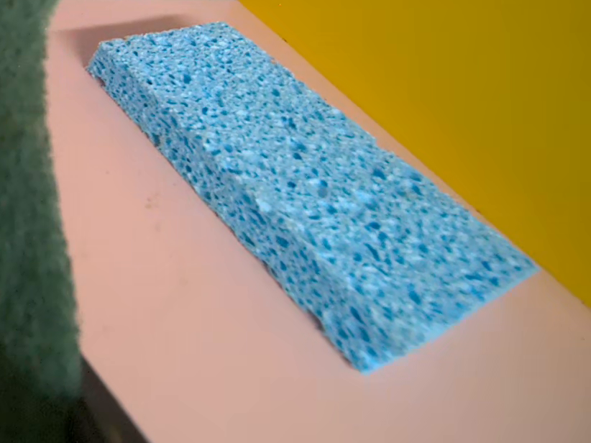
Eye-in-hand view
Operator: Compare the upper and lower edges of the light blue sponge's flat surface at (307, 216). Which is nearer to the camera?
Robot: the lower edge
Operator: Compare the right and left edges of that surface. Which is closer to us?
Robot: the left edge
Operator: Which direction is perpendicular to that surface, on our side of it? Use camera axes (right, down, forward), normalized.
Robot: x=0.57, y=-0.59, z=-0.58
